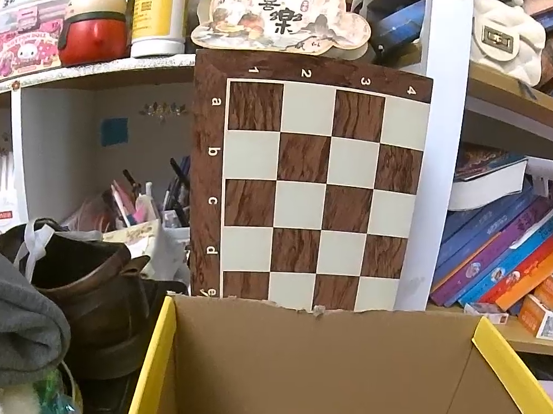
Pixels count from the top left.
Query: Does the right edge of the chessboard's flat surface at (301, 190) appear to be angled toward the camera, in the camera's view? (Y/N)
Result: N
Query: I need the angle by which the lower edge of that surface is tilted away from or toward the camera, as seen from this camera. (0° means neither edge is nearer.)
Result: 11 degrees away.
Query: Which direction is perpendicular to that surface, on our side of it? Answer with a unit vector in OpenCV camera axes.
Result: [0.09, 0.22, -0.97]
